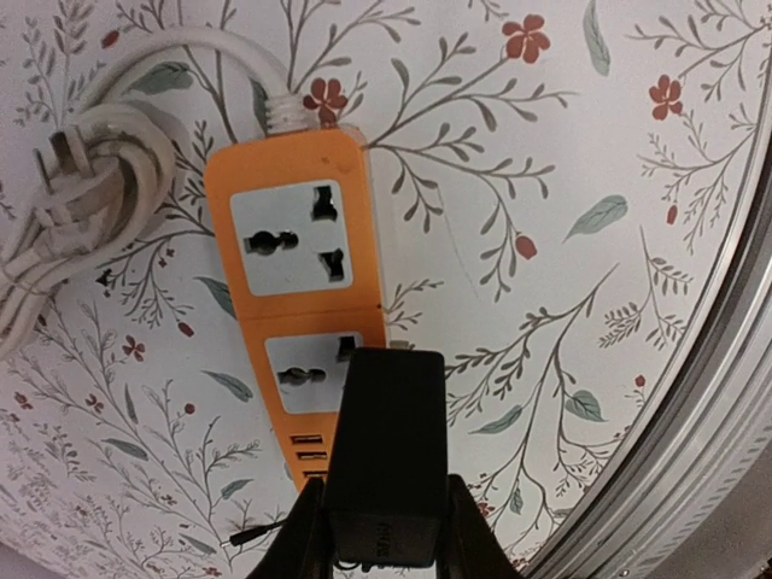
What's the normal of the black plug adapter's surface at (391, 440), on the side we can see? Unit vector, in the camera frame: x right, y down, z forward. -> (0.01, -0.80, -0.60)
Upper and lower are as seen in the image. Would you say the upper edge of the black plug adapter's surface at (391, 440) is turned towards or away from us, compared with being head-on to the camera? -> away from us
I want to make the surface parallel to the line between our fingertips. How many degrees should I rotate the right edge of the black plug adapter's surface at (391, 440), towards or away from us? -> 0°
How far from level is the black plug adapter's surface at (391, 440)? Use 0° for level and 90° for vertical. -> 78°
